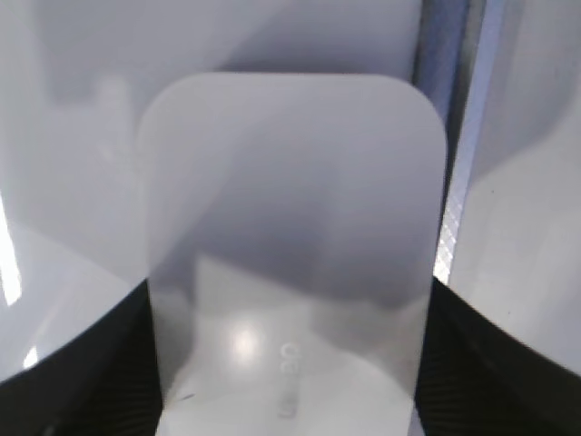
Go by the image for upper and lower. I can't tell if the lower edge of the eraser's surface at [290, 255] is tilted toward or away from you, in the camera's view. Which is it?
Away from me
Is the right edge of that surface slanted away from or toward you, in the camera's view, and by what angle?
1 degree away from me
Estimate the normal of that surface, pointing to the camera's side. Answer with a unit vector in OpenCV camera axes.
(0.01, 0.29, -0.96)
